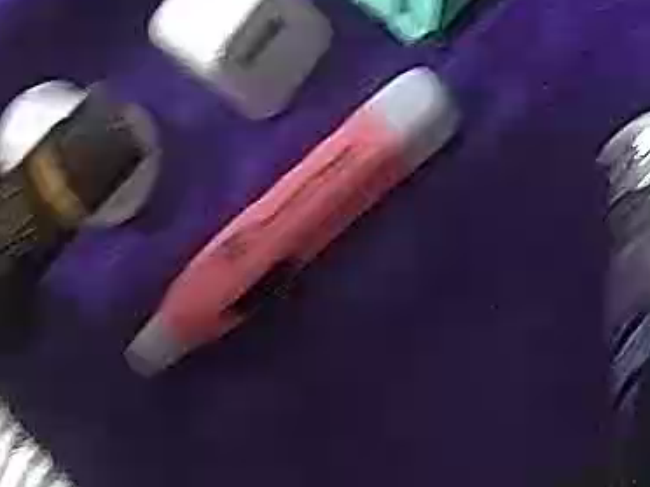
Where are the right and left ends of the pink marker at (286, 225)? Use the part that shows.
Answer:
(444, 88) and (134, 367)
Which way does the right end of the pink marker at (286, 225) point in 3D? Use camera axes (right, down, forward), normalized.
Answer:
[0.75, -0.64, -0.17]
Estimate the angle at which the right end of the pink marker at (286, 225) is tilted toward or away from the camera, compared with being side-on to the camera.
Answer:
11 degrees toward the camera
